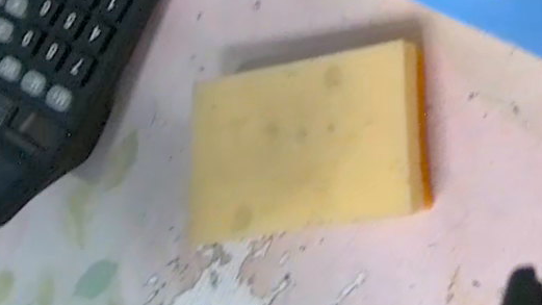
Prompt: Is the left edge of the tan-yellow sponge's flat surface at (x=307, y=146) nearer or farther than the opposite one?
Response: Farther.

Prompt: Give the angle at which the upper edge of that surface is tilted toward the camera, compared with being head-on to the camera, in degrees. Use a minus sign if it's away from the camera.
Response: -2

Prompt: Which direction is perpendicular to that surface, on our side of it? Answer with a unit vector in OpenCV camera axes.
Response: (-0.61, -0.03, -0.79)

